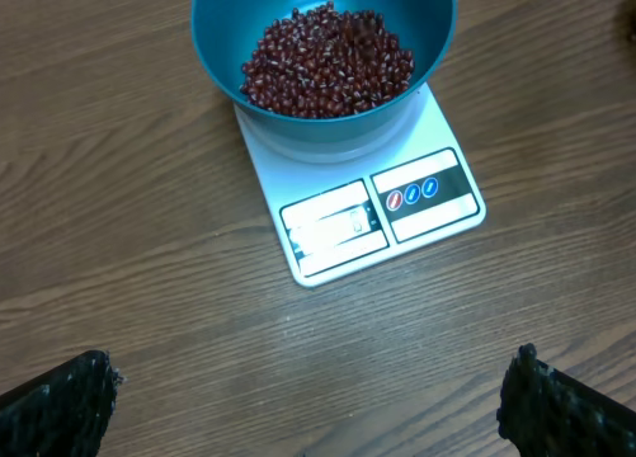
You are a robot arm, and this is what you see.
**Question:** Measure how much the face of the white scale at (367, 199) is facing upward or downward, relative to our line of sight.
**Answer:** 14° up

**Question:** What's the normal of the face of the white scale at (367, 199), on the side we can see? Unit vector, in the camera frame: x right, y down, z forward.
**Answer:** [-0.01, -0.18, -0.98]

